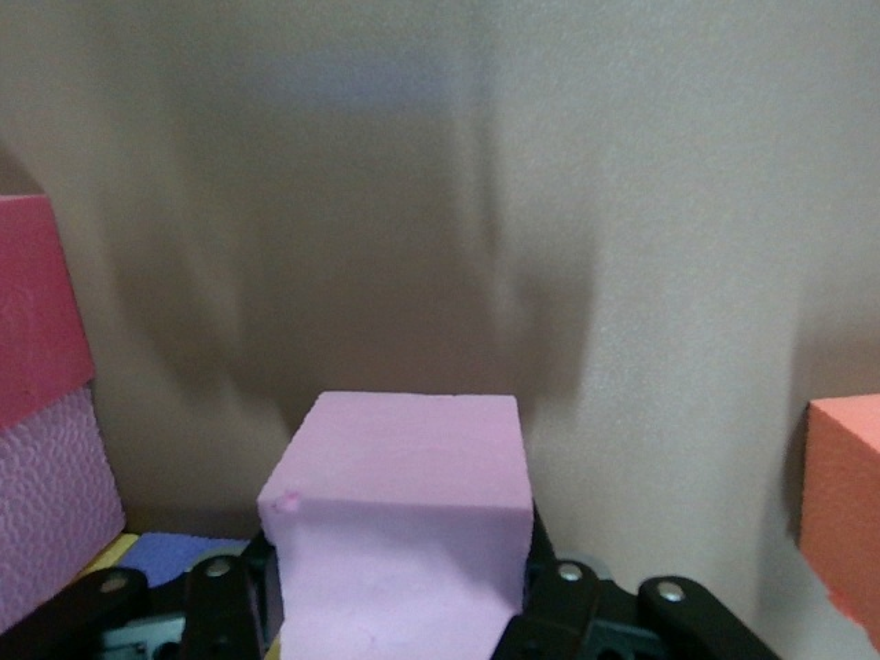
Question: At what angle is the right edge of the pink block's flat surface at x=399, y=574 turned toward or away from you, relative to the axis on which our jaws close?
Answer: 4 deg toward me

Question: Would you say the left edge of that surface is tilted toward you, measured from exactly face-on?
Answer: No

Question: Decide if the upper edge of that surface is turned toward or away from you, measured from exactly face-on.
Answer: Toward me

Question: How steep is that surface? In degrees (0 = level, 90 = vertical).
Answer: 3 deg

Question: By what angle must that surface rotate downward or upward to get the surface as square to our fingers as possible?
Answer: Turn it 11 deg upward

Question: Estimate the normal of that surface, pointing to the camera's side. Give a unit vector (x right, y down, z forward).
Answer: (-0.08, 0.26, -0.96)

